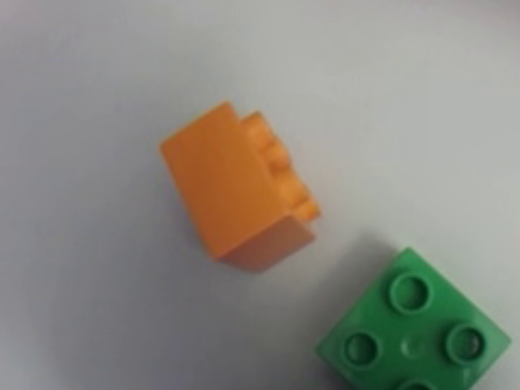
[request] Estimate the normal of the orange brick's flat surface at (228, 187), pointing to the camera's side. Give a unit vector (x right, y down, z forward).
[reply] (-0.28, -0.22, -0.93)
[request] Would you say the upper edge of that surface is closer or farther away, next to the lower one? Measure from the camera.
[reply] Farther away
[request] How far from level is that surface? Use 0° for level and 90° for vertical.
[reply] 2 degrees
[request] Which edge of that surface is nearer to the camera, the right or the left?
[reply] Right
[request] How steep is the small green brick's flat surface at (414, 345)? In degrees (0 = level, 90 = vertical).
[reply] 3 degrees
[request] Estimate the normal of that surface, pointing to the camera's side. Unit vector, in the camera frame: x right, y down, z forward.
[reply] (-0.34, -0.26, -0.90)
